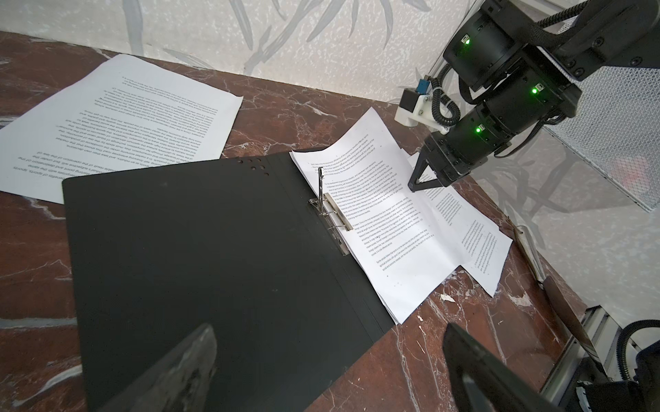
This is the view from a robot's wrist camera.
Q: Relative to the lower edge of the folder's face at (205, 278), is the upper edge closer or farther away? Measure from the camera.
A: Farther away
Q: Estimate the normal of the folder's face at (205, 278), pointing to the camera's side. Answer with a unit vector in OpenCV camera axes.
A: (0.38, -0.61, -0.69)
